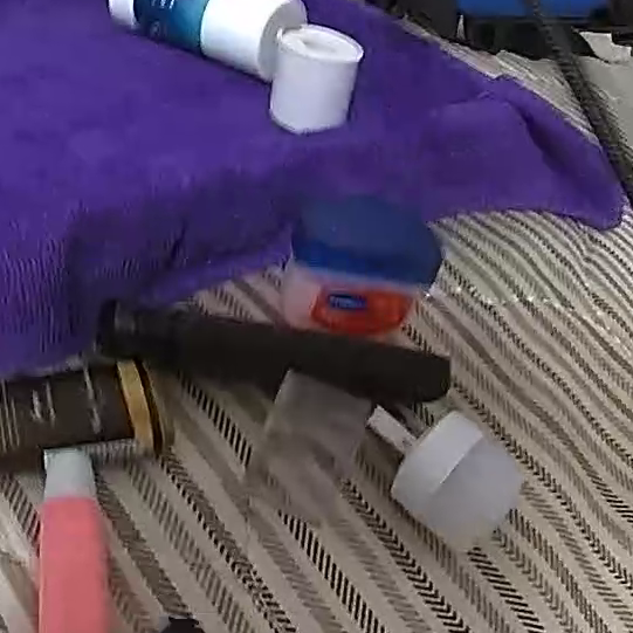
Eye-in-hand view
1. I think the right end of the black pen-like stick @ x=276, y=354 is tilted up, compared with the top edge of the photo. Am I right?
no
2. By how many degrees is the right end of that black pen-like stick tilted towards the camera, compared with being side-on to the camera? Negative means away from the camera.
-8
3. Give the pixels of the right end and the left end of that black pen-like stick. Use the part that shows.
x=451, y=386 and x=100, y=327
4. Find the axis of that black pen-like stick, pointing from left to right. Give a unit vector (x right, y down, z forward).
(0.97, 0.15, 0.18)
